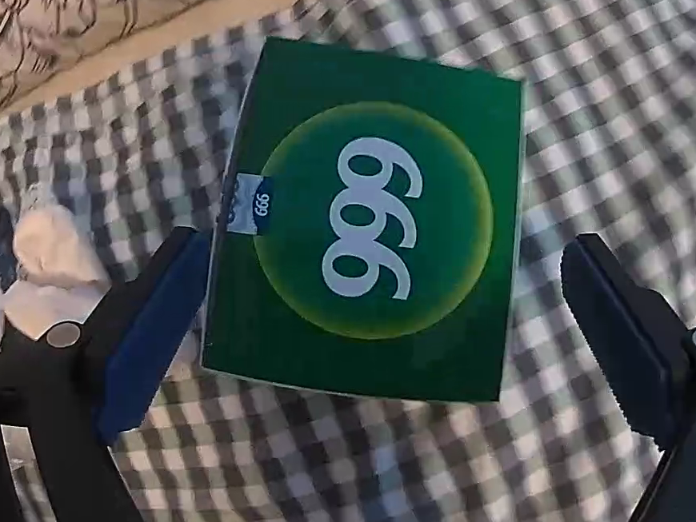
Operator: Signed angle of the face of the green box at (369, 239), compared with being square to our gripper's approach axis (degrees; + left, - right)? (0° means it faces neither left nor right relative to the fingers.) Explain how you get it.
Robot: Normal (right, down, forward): (-0.03, -0.04, -1.00)
Fingers: (0.07, -0.55, 0.83)
Result: -4
